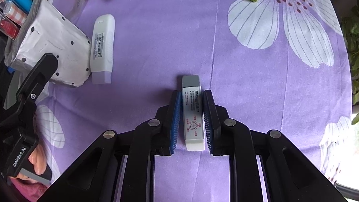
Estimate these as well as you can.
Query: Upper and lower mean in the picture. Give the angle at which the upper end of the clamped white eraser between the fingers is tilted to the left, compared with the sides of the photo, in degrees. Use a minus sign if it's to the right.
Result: 2
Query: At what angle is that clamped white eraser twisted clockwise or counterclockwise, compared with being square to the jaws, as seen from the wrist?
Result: 3 deg counterclockwise
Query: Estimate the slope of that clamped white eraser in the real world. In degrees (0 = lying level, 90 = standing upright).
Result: 1 deg
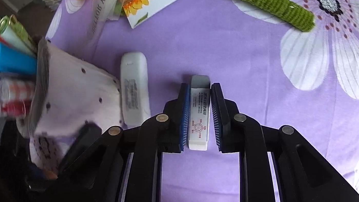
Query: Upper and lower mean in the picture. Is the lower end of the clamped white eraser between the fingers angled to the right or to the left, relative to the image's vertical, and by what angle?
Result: 3 deg to the left
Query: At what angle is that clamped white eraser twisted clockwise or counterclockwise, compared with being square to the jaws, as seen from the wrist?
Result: 4 deg clockwise
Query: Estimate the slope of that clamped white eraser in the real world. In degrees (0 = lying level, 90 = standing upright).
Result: 1 deg
